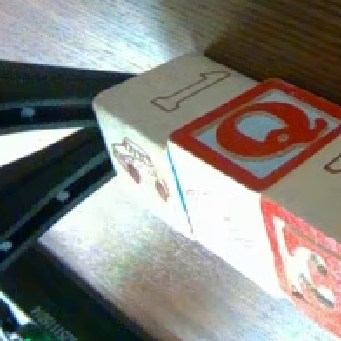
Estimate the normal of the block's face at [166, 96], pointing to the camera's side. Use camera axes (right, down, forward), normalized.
(-0.28, -0.77, -0.58)
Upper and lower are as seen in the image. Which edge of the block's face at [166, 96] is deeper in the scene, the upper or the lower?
Upper.
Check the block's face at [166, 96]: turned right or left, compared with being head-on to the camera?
Left.
